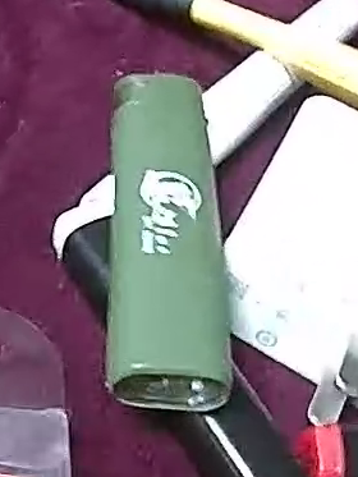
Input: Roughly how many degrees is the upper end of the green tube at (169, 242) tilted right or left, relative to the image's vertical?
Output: 2 deg left.
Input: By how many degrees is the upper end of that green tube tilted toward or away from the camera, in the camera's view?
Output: 43 deg away from the camera.
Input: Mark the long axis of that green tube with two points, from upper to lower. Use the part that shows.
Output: (162, 74) and (171, 411)
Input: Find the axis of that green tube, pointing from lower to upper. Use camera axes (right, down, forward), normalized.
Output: (-0.02, -0.75, 0.66)
